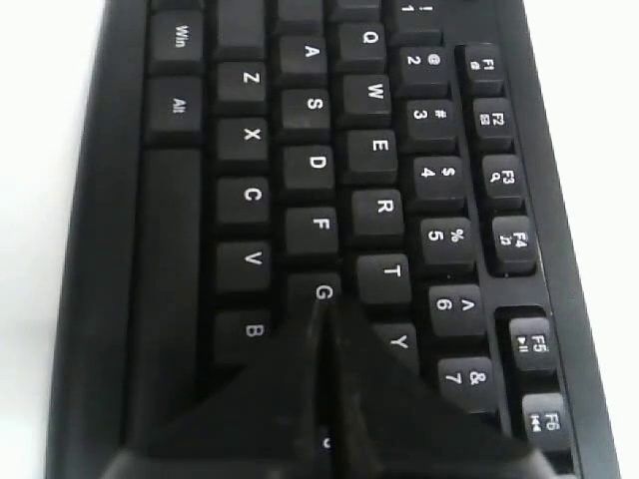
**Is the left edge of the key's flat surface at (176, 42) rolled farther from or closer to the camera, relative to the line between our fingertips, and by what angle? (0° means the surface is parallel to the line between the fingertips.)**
2 degrees farther

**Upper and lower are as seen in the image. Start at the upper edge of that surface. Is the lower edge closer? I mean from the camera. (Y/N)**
Y

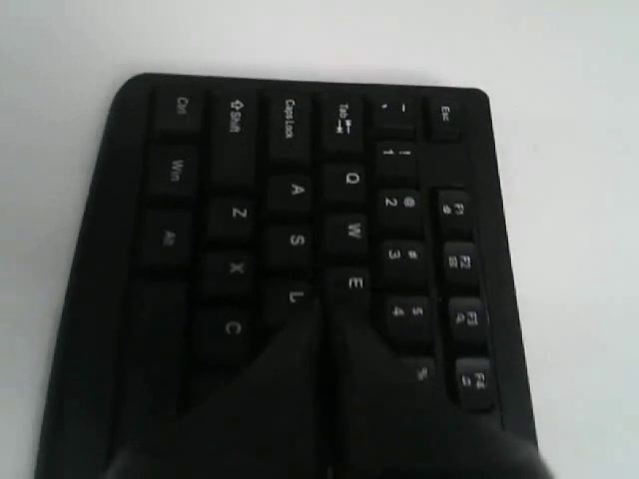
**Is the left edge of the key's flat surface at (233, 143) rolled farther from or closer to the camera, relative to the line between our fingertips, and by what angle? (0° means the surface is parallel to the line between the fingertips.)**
6 degrees closer

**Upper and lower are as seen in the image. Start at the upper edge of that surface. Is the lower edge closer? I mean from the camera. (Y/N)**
Y

